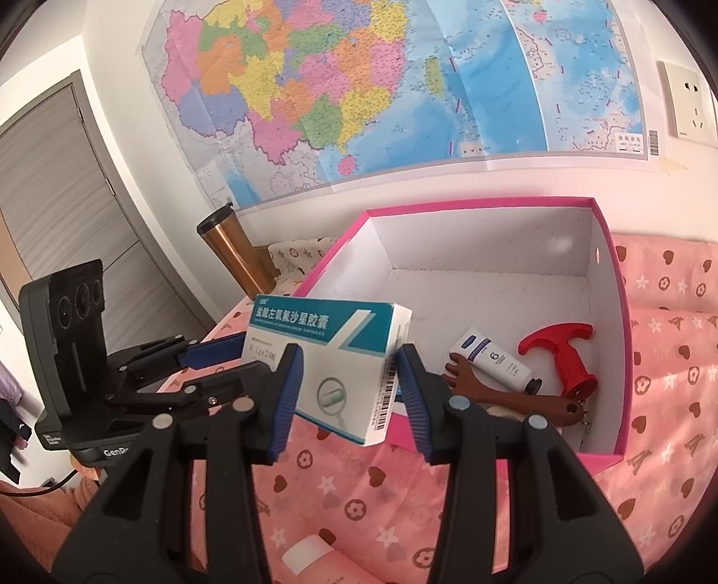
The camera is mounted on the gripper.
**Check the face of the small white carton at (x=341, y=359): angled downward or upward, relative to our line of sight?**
Up.

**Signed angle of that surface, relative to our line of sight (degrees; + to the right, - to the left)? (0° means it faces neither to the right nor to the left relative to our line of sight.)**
-39

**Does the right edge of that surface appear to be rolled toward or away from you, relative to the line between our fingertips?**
Toward.

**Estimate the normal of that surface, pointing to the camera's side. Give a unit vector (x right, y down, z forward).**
[-0.57, -0.30, -0.76]

